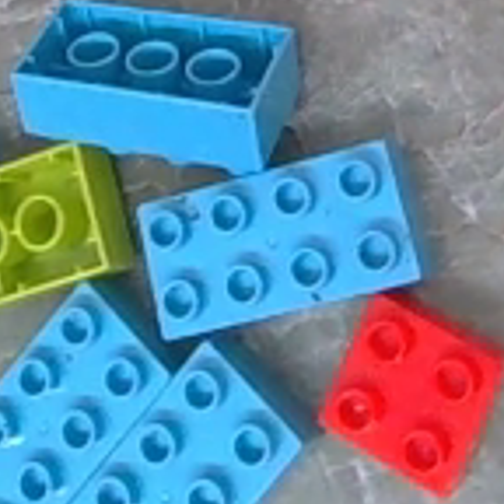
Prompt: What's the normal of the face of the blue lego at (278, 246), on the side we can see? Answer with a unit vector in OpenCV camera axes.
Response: [-0.33, 0.03, -0.94]

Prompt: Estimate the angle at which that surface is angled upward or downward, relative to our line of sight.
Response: down by 2 deg

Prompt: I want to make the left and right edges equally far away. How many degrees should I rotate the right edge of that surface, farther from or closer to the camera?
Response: turn it farther from the camera by 18 deg

